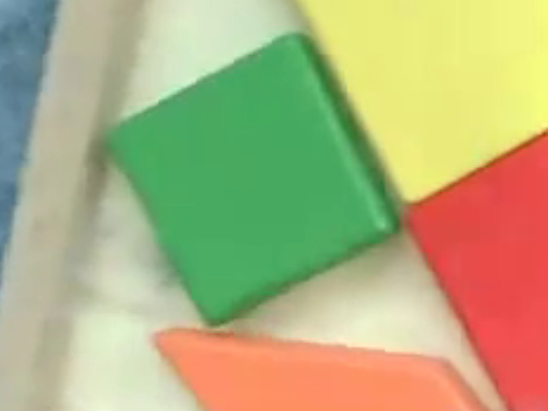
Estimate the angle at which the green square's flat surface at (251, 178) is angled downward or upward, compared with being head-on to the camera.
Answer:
1 degree downward
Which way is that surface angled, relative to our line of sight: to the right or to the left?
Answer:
to the left
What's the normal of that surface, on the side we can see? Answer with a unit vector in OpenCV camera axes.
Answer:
x=-0.37, y=0.04, z=-0.93
